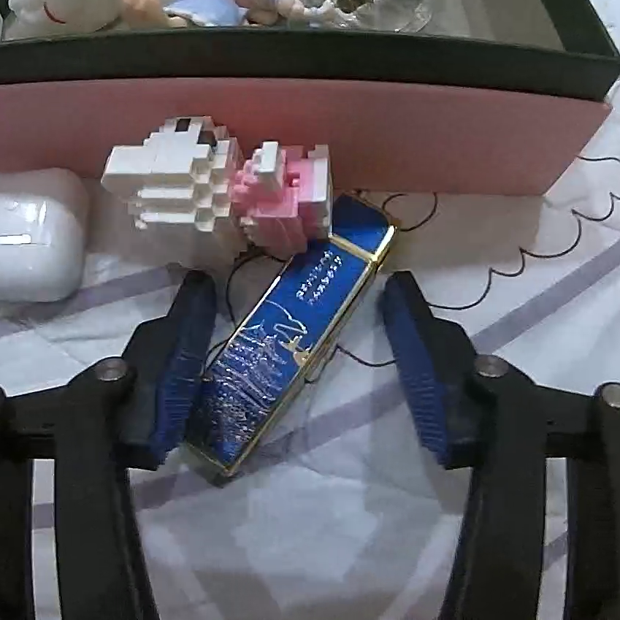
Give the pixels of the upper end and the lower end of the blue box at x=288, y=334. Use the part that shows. x=375, y=206 and x=196, y=457
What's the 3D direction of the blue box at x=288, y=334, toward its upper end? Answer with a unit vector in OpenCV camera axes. [0.56, -0.82, 0.16]
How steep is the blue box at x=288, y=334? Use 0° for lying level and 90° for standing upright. 2°.
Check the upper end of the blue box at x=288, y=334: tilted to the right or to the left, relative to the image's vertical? Right.
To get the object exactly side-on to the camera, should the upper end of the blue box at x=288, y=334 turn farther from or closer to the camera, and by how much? Turn it closer to the camera by 6°.
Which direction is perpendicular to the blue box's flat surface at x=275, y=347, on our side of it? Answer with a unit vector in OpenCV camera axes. [-0.03, -0.21, -0.98]
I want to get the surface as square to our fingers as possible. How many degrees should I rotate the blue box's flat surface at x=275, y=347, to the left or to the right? Turn it right by 5°.
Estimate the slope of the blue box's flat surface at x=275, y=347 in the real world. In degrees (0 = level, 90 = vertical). 3°.
